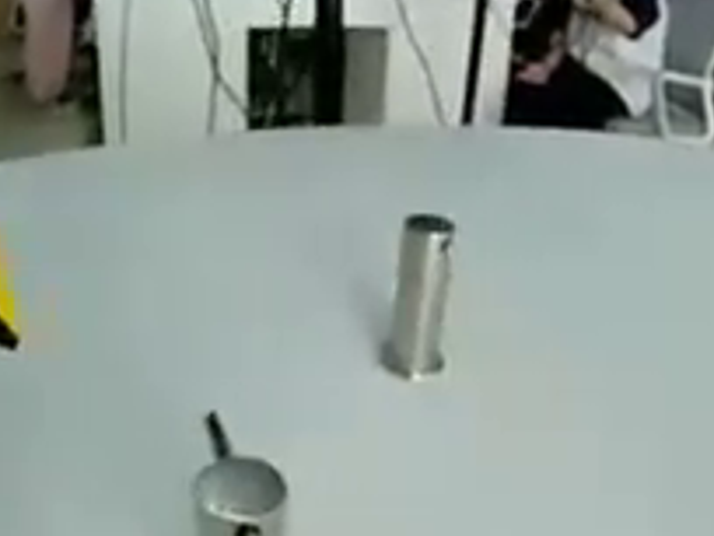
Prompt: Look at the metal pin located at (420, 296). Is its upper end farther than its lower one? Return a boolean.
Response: False

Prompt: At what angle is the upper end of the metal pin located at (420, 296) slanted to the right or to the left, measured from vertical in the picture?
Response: Right by 8°

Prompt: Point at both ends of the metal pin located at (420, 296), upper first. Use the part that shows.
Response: (431, 215) and (409, 377)

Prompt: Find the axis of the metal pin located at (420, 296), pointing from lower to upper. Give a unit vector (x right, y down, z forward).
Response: [0.07, -0.89, -0.45]

